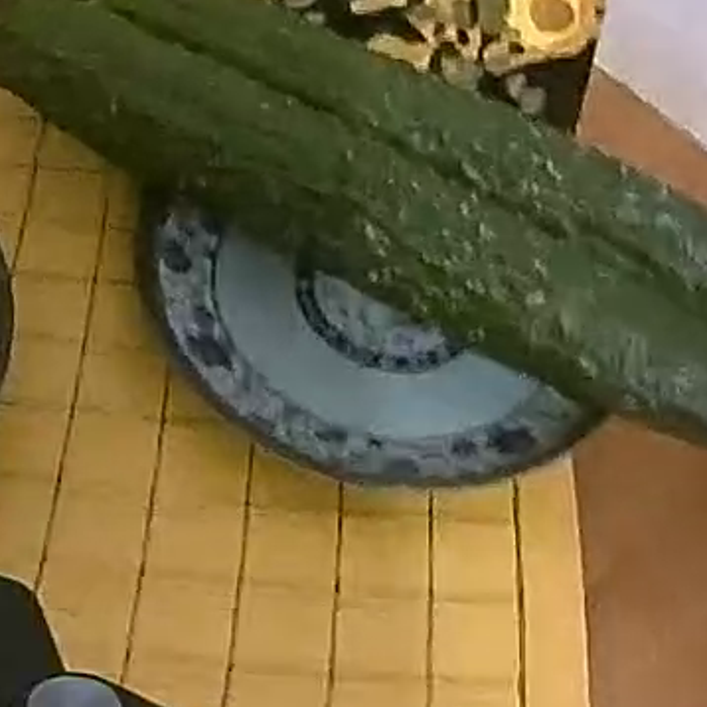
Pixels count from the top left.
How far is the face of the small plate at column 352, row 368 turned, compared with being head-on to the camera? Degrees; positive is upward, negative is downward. 39
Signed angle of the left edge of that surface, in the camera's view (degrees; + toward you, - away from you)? 13
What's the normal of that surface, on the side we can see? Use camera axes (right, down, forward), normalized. [0.18, -0.63, -0.76]
